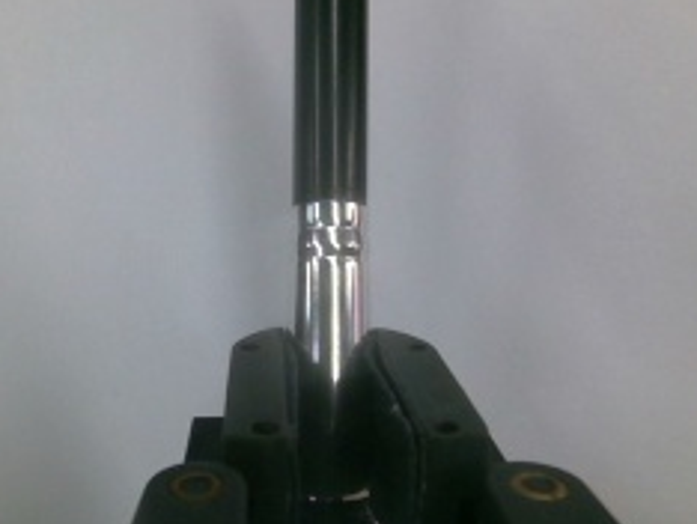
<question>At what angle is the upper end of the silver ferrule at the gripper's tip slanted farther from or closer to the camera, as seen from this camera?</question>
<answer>closer by 4°</answer>
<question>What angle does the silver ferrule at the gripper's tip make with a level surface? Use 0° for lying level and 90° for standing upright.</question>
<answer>21°</answer>
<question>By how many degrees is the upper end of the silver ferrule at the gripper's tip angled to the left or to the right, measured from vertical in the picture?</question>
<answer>right by 1°</answer>
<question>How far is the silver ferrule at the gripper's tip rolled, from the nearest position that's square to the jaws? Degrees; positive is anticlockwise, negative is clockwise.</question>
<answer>0</answer>
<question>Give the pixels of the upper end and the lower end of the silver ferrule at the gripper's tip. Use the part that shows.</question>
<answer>332,200 and 329,382</answer>
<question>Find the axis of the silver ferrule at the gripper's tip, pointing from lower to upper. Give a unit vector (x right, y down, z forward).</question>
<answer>(0.01, -1.00, -0.02)</answer>
